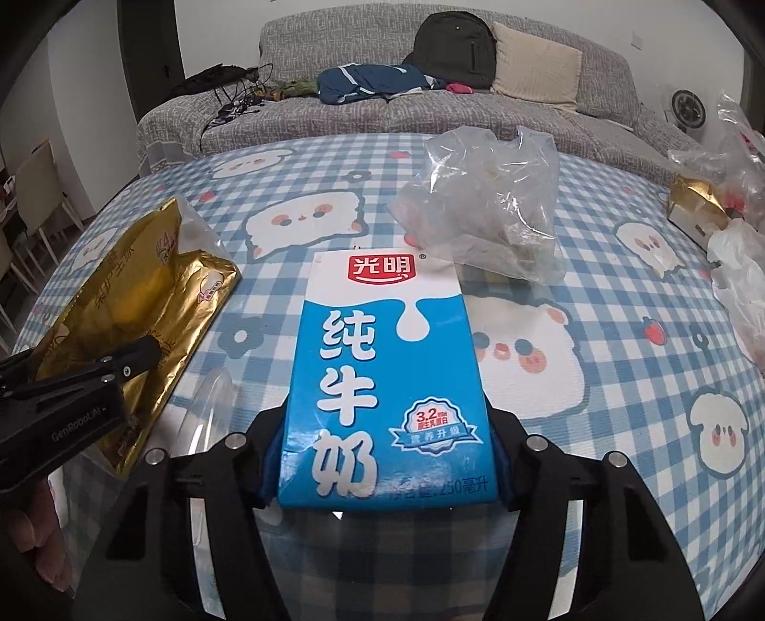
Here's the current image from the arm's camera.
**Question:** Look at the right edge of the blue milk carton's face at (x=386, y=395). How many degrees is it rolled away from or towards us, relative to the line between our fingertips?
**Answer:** Towards by 2 deg

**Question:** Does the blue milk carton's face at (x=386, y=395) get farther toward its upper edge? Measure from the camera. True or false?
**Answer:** True

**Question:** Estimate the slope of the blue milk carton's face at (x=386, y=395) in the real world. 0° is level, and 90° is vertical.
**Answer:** 2 deg

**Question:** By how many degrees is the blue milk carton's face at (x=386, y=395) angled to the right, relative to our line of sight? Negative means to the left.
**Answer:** -3

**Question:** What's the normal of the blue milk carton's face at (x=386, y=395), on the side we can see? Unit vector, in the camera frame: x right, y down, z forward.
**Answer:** [-0.05, -0.64, -0.77]

